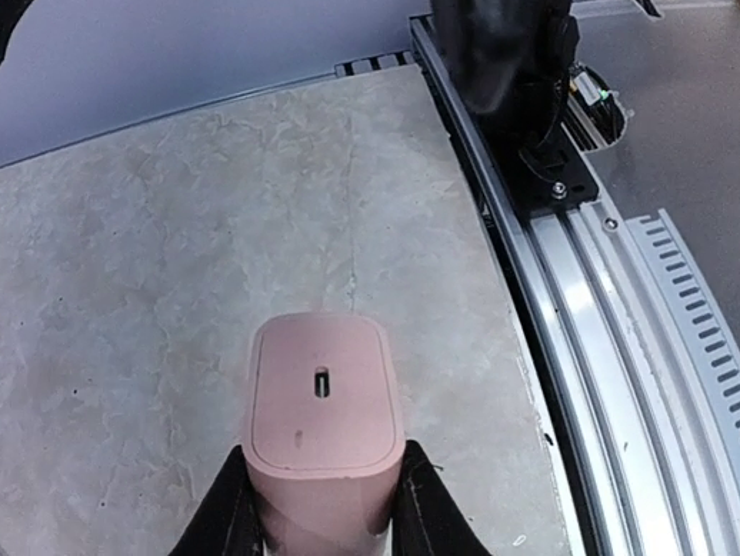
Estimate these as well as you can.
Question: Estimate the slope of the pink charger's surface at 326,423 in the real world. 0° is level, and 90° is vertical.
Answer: 18°

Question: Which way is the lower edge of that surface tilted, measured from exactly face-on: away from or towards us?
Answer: towards

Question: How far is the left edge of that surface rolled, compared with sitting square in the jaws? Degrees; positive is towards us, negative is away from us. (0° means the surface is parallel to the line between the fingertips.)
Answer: -1

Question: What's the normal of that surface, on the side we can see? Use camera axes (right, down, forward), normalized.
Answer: x=0.03, y=-0.74, z=-0.67

